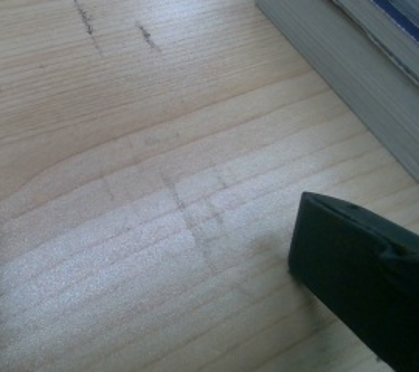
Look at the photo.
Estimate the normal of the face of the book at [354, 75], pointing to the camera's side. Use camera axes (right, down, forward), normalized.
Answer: [-0.83, 0.33, -0.45]
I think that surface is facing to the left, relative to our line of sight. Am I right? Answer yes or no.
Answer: Yes
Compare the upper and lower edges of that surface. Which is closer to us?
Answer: Upper
